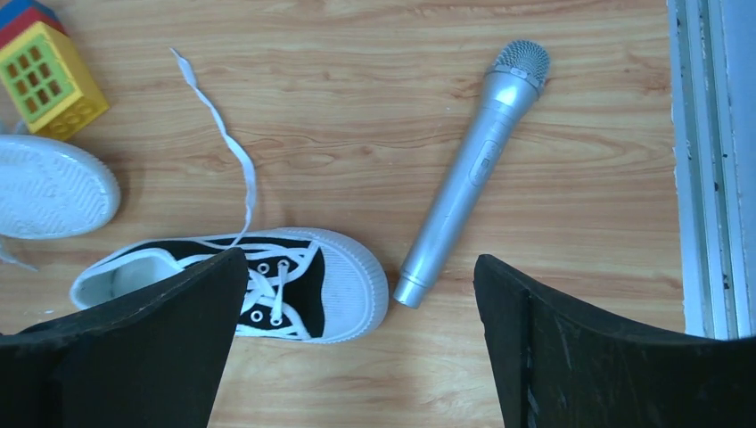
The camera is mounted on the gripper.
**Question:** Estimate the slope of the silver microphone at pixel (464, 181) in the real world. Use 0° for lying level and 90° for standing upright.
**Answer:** 3 degrees

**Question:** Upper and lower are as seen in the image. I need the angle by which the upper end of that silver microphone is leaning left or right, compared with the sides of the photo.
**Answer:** right by 26 degrees

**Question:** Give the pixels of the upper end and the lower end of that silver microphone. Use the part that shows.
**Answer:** (532, 41) and (404, 305)

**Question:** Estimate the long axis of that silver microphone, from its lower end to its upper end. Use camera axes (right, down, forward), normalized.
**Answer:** [0.44, -0.90, -0.03]

